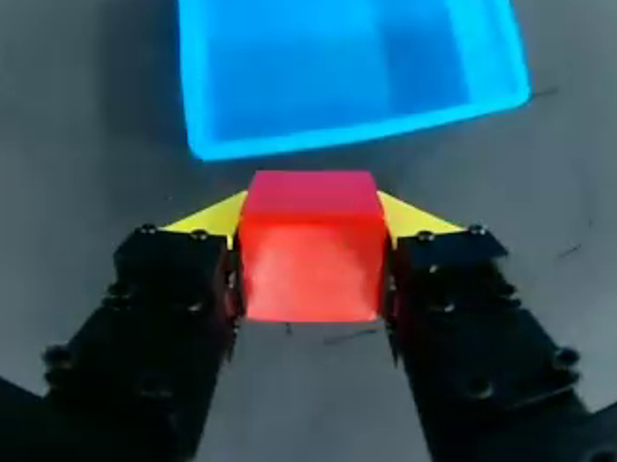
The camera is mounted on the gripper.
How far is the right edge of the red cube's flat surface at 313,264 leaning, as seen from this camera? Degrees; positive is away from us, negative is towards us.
1
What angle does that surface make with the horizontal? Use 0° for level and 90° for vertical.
18°.
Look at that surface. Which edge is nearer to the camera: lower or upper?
Upper.
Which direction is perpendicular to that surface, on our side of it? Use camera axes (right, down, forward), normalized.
x=0.00, y=0.44, z=-0.90
